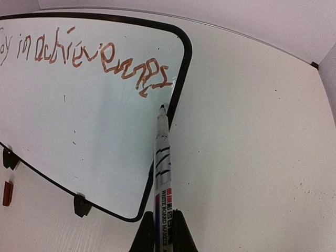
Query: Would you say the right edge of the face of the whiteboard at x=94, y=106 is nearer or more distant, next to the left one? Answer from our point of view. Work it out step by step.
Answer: Normal (right, down, forward): [-0.19, 0.33, -0.93]
Result: Nearer
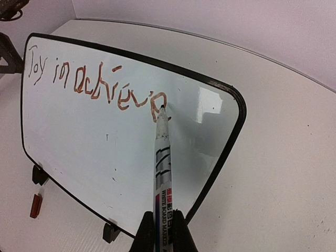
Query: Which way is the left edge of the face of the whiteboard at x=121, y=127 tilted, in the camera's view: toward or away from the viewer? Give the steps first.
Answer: Normal (right, down, forward): [-0.34, 0.25, -0.90]
Result: Away
